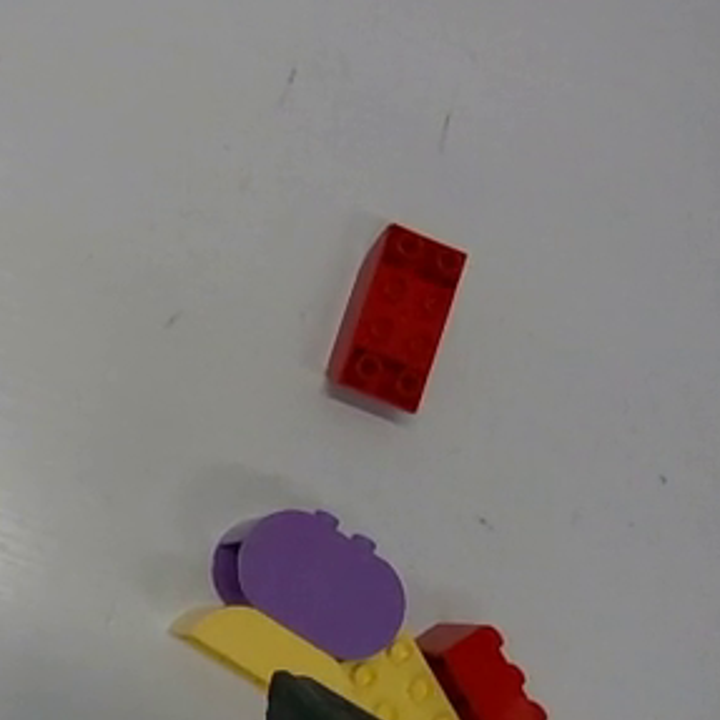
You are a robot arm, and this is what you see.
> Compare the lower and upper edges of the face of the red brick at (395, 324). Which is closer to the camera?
lower
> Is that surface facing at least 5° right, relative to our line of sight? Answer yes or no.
yes
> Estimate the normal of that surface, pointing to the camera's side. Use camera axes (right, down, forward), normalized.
[0.38, -0.21, -0.90]
